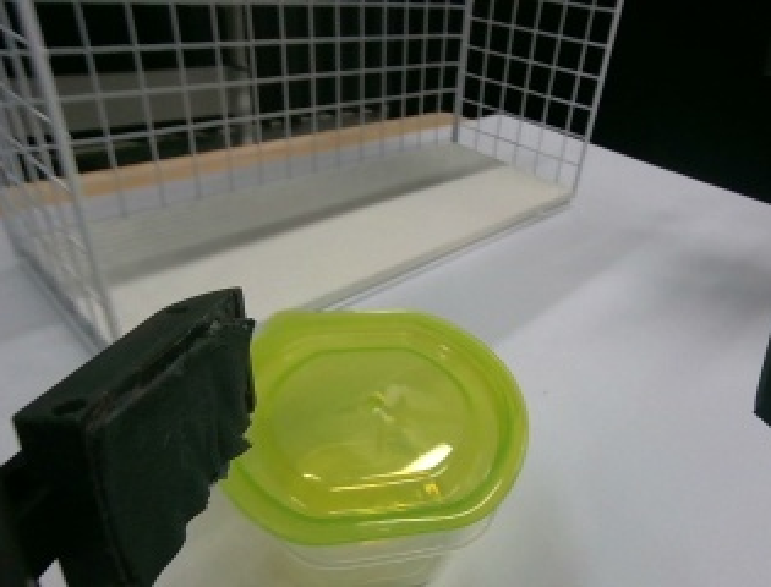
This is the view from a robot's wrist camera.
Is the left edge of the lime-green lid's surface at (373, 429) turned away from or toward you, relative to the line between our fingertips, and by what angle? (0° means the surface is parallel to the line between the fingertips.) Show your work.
Normal (right, down, forward): x=0.06, y=-0.82, z=-0.57
Line between the fingertips: x=0.99, y=0.00, z=-0.13
Result: 8° toward
